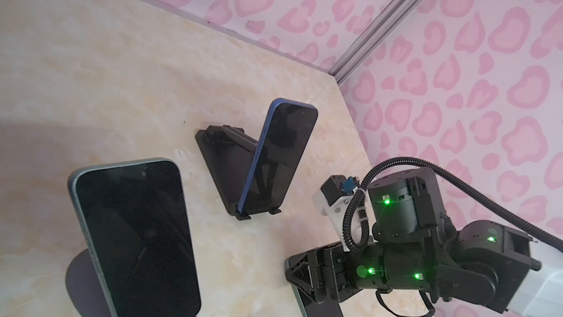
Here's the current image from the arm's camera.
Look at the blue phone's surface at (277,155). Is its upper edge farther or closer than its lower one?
Closer.

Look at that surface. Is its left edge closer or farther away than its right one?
Closer.

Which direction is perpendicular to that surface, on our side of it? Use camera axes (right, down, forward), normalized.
(0.59, 0.55, -0.59)

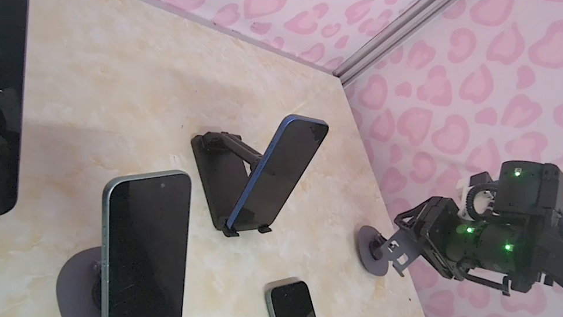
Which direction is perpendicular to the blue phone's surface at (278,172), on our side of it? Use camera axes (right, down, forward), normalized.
(0.57, 0.62, -0.54)

